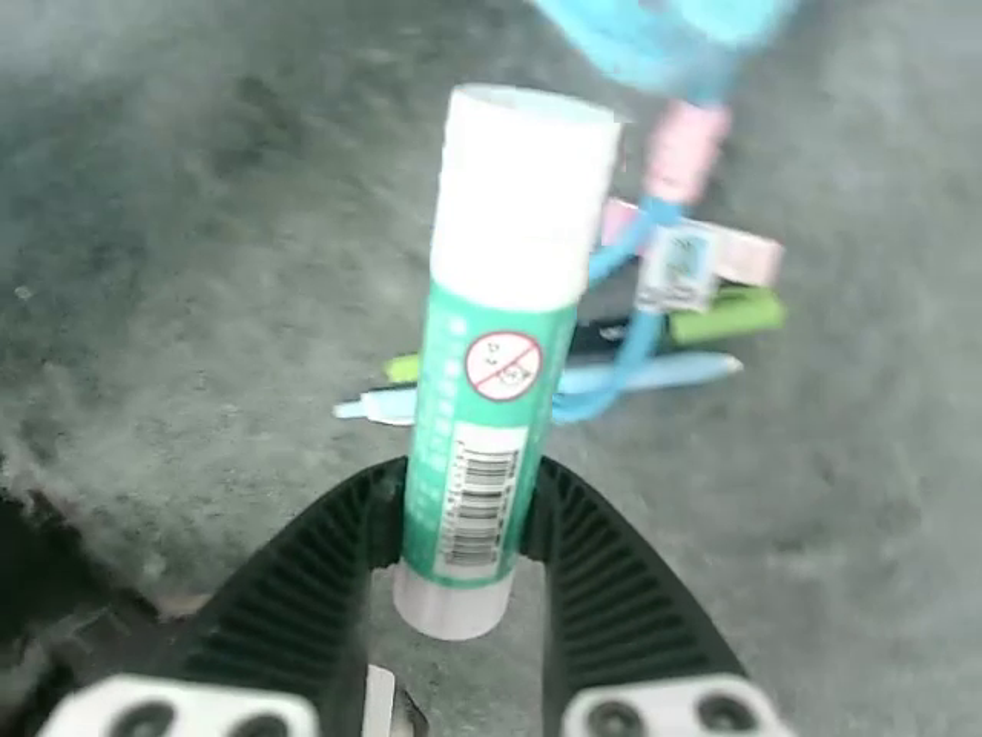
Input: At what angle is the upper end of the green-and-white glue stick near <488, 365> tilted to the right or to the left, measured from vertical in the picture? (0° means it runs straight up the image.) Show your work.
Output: Ends: upper <531, 90>; lower <445, 639>
Result: 9 deg right
